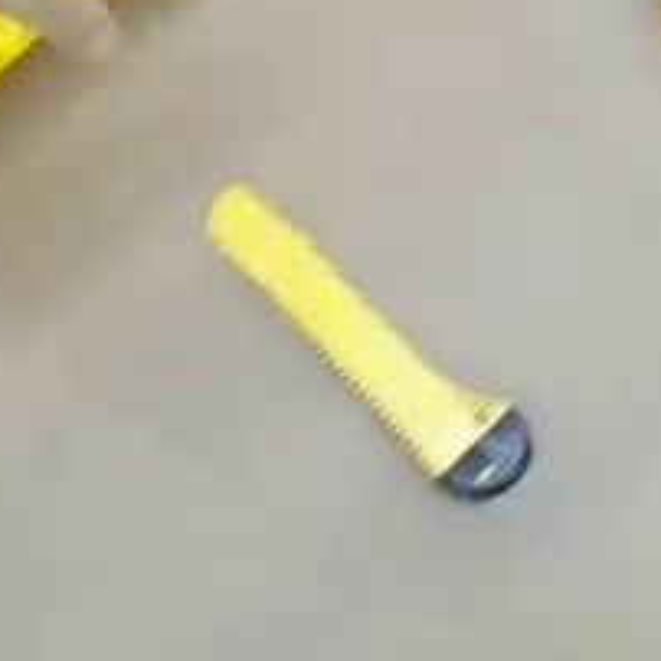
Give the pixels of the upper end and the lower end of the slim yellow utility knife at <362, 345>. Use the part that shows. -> <214, 201> and <502, 495>
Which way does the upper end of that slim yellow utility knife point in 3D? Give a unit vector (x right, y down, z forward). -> x=-0.70, y=-0.70, z=0.17
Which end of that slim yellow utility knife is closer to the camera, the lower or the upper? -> Lower
